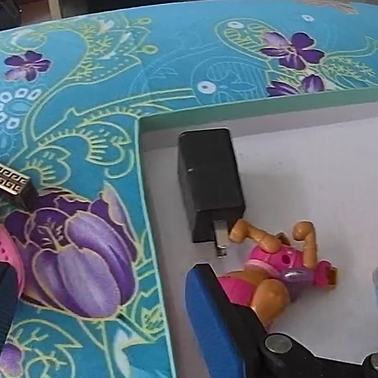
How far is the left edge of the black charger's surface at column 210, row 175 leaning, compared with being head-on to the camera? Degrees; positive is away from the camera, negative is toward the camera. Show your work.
Normal (right, down, forward): (0.05, -0.51, -0.86)
Result: -6
